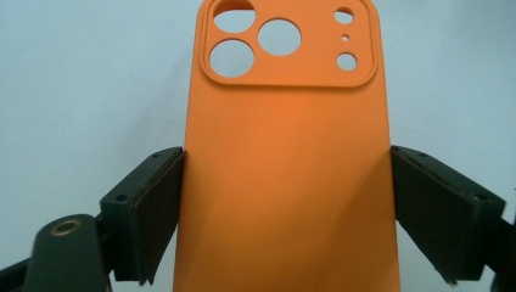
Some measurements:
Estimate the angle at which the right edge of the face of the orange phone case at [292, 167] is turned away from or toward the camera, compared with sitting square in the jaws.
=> 0°
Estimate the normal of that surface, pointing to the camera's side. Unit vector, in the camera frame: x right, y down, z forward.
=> (0.00, -0.19, -0.98)
